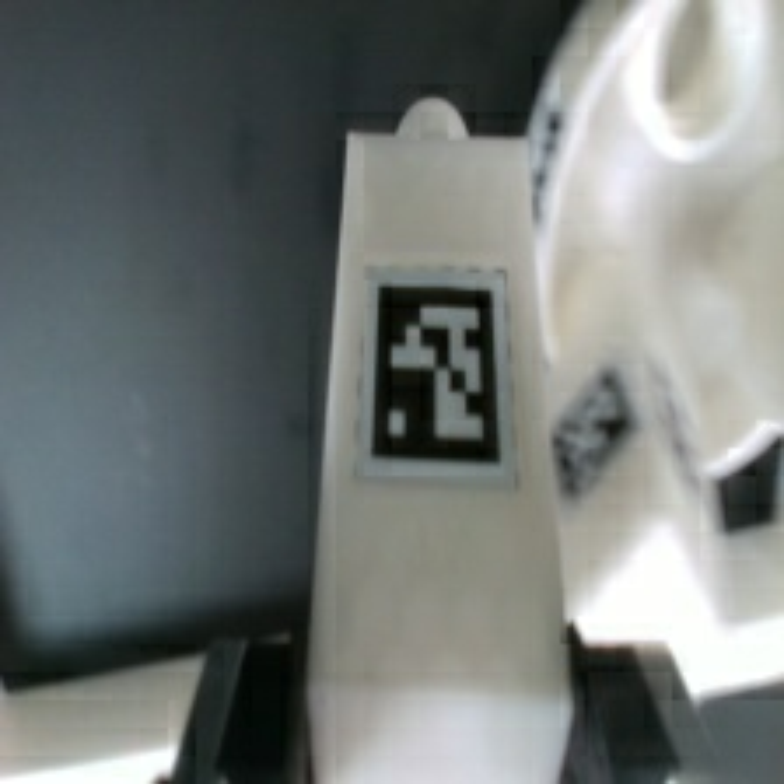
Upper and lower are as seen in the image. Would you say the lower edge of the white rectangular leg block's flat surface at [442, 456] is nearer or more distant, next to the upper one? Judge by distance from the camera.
nearer
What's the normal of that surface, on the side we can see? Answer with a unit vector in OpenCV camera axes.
(0.03, -0.51, -0.86)
